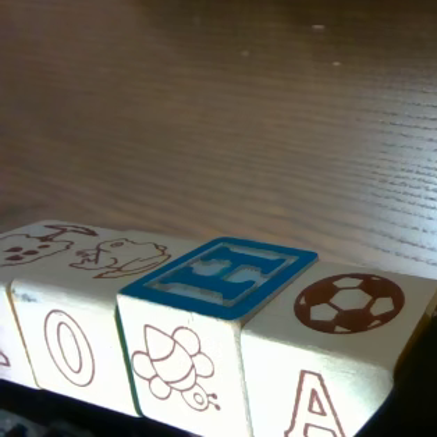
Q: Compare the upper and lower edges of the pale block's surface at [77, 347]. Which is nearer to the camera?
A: the upper edge
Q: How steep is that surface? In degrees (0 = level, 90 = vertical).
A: 7 degrees
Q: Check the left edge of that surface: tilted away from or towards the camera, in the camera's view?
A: away from the camera
